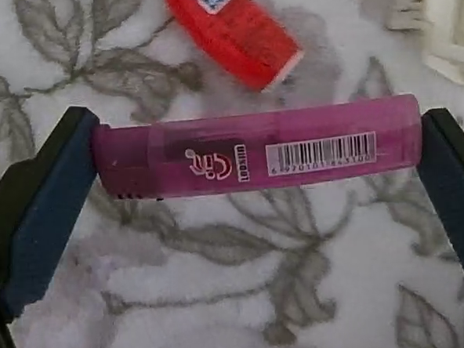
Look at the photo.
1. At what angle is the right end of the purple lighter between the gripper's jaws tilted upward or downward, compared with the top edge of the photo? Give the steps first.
Ends: right [423, 126]; left [91, 168]
Result: 7° up.
